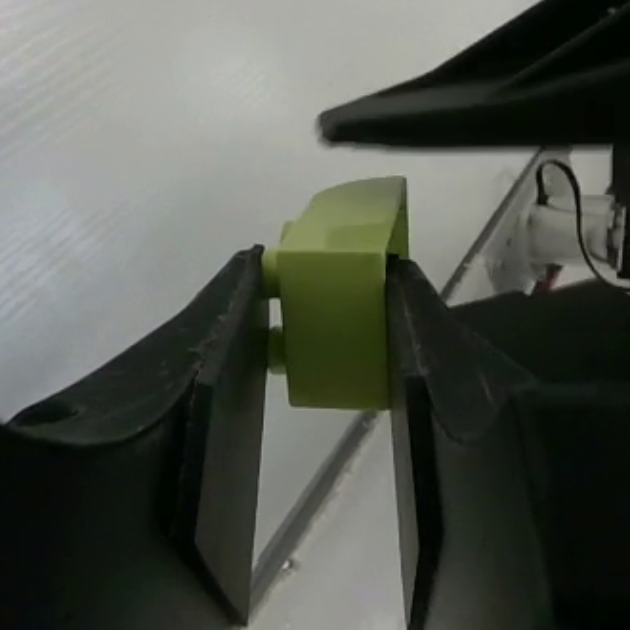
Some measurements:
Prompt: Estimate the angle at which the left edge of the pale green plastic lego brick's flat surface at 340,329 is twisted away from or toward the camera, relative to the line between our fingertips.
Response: away by 5°

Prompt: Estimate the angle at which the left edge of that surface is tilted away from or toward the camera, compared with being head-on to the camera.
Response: away by 7°

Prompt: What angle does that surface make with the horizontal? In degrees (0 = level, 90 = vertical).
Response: 60°

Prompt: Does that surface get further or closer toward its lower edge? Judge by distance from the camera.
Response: further

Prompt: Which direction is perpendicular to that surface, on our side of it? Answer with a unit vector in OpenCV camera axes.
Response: [-0.15, 0.41, -0.90]

